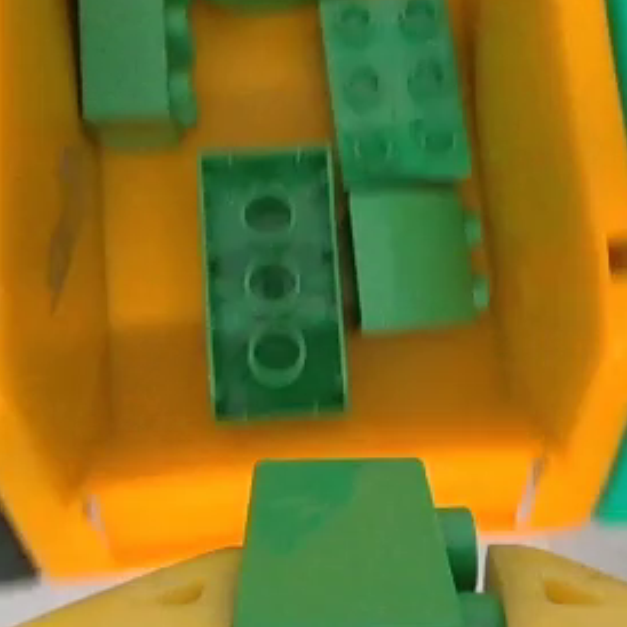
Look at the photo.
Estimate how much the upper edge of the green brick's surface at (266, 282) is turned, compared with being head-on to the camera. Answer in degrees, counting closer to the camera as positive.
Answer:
-4
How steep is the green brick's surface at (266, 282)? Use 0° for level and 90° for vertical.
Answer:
4 deg
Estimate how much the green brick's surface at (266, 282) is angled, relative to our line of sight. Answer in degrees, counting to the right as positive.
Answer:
-5
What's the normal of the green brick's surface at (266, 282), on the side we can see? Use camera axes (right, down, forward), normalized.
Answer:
[-0.04, -0.03, -1.00]
